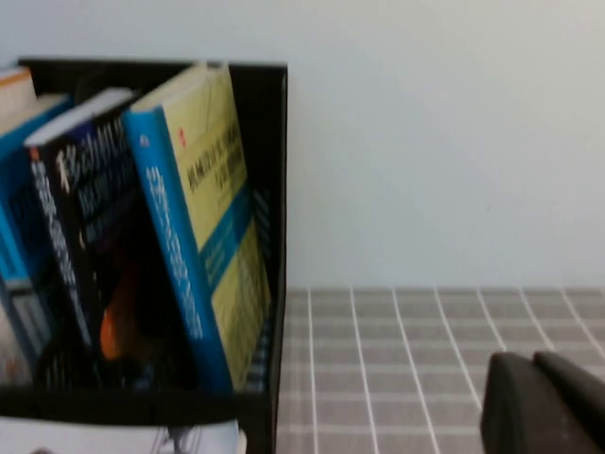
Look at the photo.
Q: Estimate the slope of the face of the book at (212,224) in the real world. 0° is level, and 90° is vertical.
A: 81°.
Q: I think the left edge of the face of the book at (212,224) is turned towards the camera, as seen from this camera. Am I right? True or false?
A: True.
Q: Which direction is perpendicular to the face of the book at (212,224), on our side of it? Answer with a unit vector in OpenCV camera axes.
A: (0.98, -0.07, -0.17)
